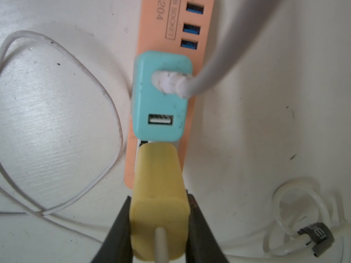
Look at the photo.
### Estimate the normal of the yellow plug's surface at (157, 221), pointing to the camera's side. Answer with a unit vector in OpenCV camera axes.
[0.17, 0.28, -0.95]

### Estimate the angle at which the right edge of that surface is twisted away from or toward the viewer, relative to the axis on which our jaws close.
Away by 4 degrees.

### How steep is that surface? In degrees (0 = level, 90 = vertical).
9 degrees.

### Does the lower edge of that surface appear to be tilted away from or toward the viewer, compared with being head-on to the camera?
Away.

